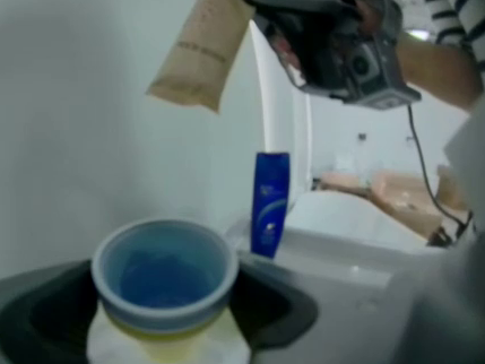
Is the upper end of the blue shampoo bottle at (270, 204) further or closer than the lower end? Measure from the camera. closer
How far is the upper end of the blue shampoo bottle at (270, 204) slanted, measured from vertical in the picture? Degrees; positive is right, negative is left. 6
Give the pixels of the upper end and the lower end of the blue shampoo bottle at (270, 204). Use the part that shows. (273, 153) and (262, 256)
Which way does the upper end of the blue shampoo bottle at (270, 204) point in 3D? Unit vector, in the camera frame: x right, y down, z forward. x=0.05, y=-0.98, z=-0.17
